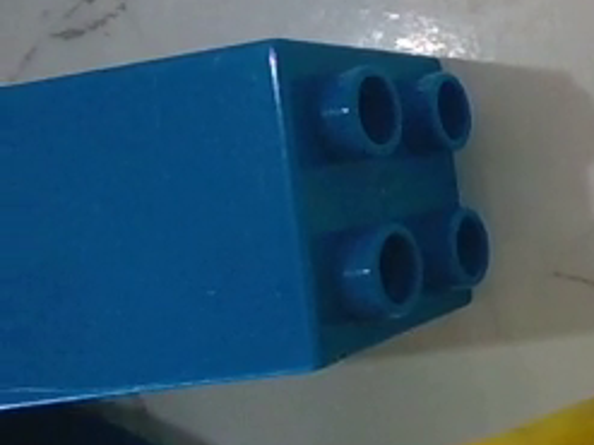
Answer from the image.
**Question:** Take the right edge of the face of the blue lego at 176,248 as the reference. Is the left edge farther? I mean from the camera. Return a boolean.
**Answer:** True

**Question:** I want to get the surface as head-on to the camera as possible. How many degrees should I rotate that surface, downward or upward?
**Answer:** Turn it 9° upward

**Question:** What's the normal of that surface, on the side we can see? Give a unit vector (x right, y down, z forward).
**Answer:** (-0.57, 0.10, -0.82)

